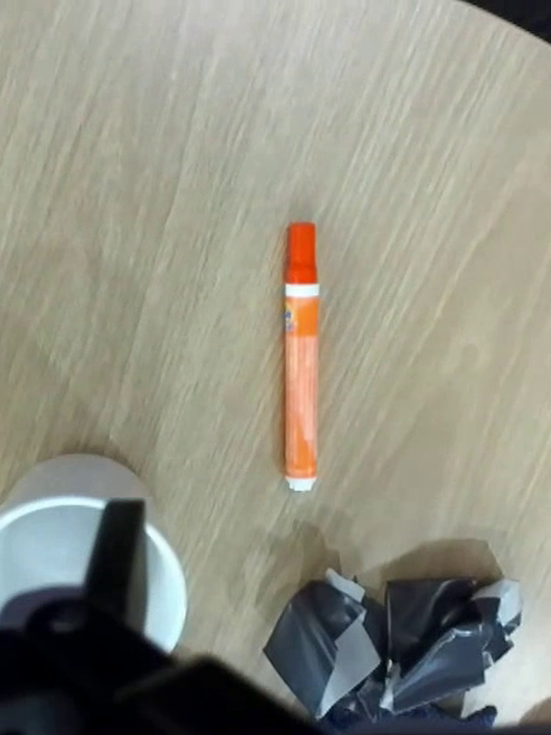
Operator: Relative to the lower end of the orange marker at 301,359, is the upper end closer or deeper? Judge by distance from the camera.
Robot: Closer
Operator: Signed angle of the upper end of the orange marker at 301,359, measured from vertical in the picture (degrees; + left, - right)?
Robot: 0
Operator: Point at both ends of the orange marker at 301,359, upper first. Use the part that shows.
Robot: 302,222 and 300,491
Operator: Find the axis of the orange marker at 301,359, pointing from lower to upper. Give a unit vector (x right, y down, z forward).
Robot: x=-0.01, y=-0.97, z=-0.23
